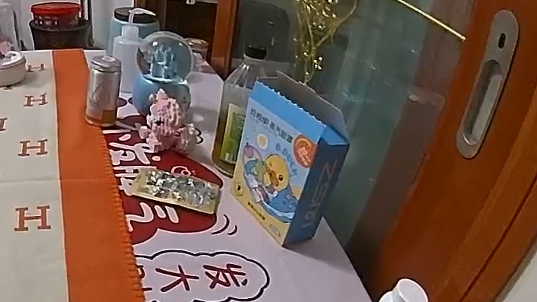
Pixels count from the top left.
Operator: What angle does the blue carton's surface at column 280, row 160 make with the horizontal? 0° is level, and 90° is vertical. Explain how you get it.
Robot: Normal (right, down, forward): (-0.71, 0.12, -0.69)
Up: (0.27, -0.85, -0.45)
Result: 89°
